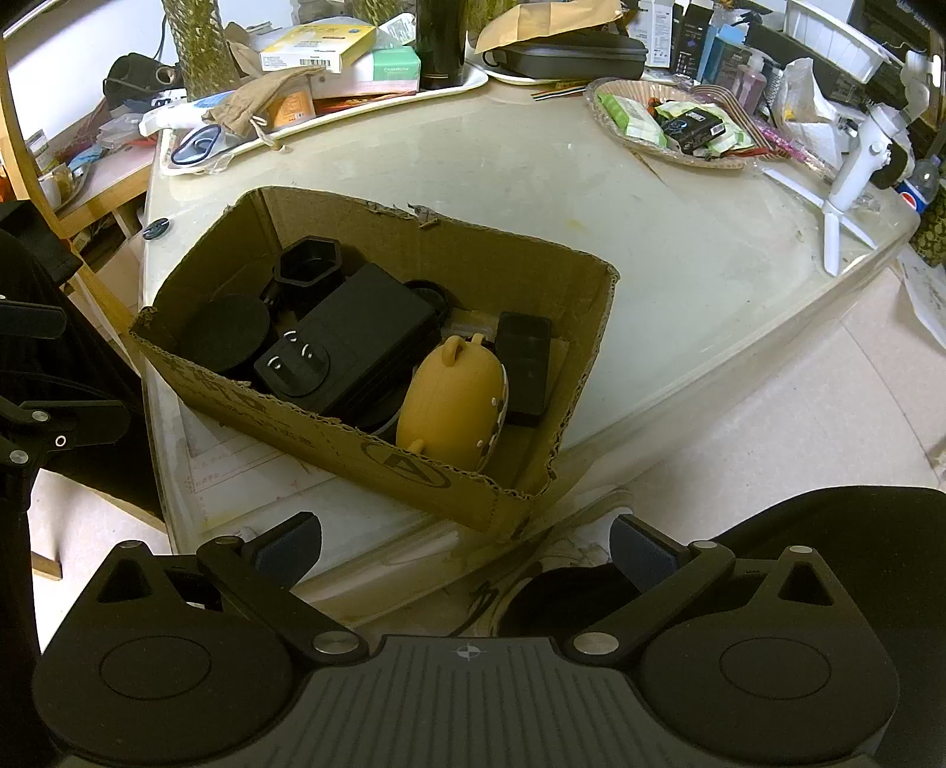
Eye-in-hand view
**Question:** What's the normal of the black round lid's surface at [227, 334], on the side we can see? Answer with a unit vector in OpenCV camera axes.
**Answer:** (0.05, -0.53, -0.85)

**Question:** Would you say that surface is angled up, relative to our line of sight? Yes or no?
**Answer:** Yes.

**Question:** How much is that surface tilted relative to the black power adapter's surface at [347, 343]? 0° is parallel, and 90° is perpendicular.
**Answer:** 6°.

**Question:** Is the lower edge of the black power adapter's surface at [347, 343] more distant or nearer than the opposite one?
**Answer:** Nearer.

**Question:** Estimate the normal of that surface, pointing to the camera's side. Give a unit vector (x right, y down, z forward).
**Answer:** (-0.05, -0.48, -0.87)

